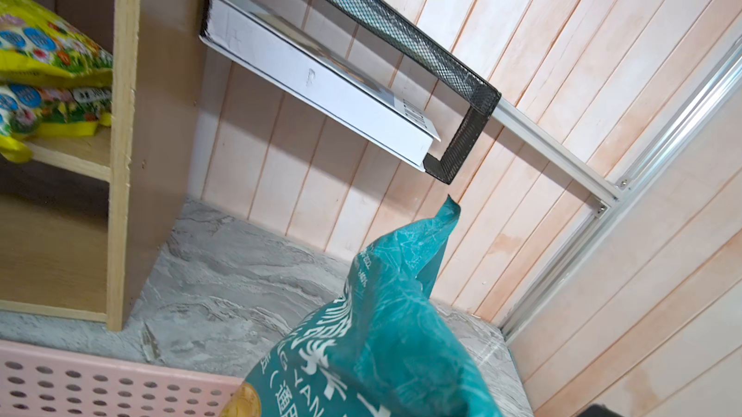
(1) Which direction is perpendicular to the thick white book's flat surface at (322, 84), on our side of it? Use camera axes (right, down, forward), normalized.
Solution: x=-0.03, y=0.48, z=-0.88
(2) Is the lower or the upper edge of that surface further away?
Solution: lower
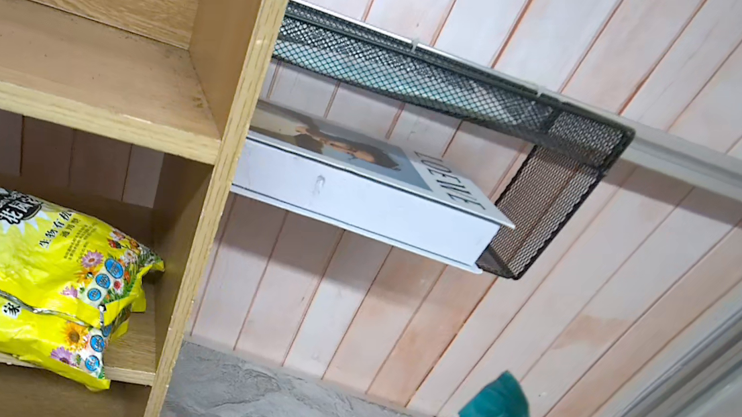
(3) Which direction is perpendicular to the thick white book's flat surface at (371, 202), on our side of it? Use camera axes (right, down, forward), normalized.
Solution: x=0.21, y=0.45, z=-0.87
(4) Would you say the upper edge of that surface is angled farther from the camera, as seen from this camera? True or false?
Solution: false
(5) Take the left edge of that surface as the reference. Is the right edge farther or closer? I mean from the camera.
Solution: farther
